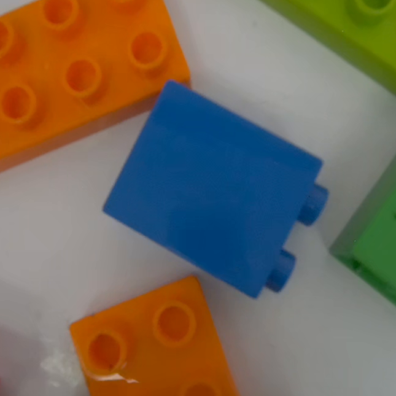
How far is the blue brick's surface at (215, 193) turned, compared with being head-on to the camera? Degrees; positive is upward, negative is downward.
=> 5
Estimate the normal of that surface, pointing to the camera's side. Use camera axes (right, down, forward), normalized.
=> [-0.01, -0.07, -1.00]
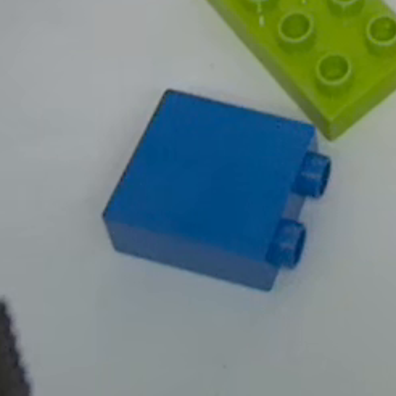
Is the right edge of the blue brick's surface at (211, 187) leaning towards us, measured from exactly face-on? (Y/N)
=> Y
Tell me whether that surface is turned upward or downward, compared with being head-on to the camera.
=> up
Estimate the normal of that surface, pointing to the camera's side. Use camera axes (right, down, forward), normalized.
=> [-0.15, -0.47, -0.87]
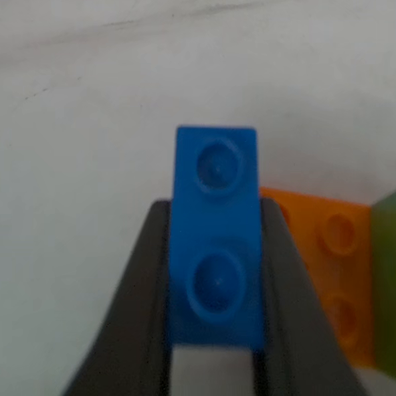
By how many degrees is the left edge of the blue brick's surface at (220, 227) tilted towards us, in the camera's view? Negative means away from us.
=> -2
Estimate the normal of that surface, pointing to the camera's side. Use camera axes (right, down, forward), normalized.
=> [-0.07, 0.01, -1.00]
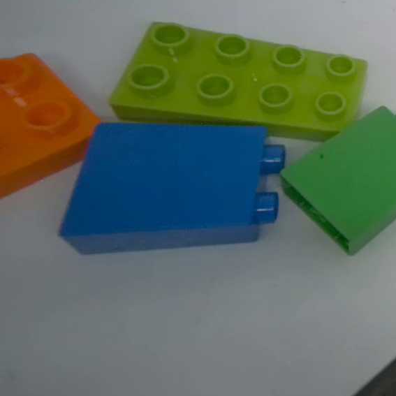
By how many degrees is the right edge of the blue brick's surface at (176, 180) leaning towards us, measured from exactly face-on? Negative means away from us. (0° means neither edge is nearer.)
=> 11
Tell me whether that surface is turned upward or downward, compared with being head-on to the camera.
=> up
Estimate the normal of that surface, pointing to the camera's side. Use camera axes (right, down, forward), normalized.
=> [-0.16, -0.36, -0.92]
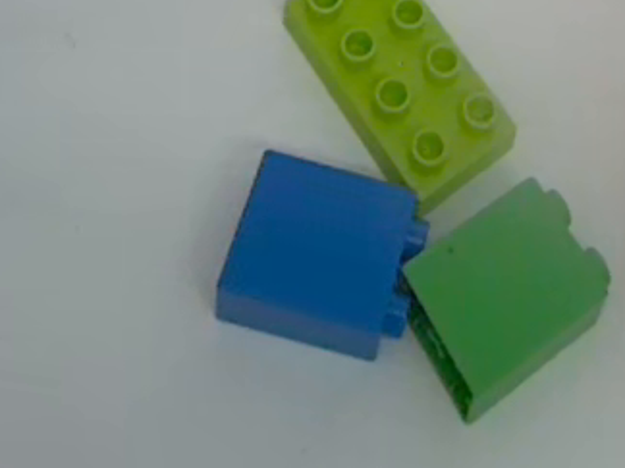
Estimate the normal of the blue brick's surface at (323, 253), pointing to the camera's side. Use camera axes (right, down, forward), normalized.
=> [0.06, -0.42, -0.90]
